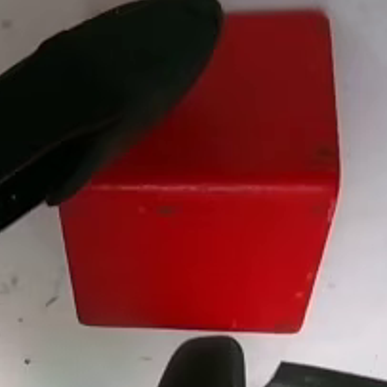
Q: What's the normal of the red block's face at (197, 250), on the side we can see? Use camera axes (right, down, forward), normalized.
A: [-0.05, 0.70, -0.72]
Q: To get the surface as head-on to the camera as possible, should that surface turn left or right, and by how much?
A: Turn it 4 degrees right
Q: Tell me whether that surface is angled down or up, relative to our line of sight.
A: Down
